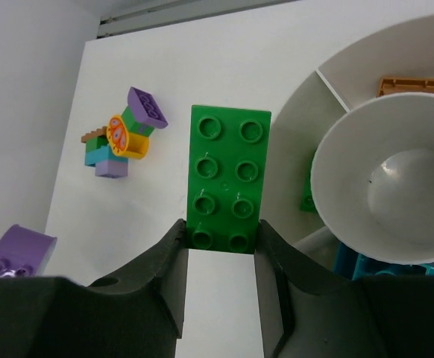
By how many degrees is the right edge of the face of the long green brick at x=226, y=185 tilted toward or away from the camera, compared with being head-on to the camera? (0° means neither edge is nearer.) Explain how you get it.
Normal (right, down, forward): (-0.11, 0.21, -0.97)
Result: 5 deg toward
